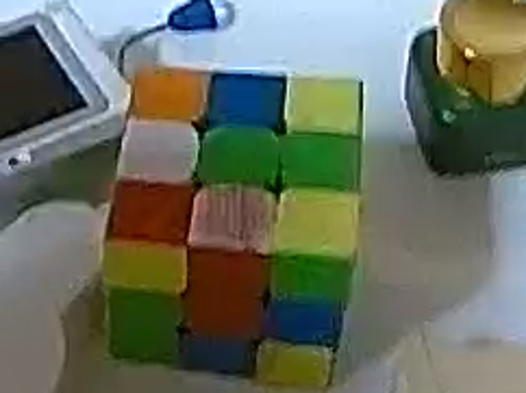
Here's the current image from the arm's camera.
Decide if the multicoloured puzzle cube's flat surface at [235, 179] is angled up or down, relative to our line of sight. Up.
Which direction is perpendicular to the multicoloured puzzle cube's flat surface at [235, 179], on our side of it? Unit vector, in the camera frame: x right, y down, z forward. (0.02, -0.62, -0.78)
